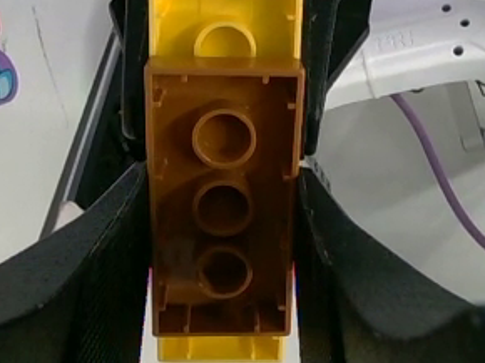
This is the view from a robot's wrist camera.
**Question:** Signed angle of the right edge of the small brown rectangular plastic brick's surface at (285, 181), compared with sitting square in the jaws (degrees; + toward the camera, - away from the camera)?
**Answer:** -2

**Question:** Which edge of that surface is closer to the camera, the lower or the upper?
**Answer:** The upper edge

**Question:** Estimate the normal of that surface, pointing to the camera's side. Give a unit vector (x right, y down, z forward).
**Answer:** (0.02, 0.43, -0.90)

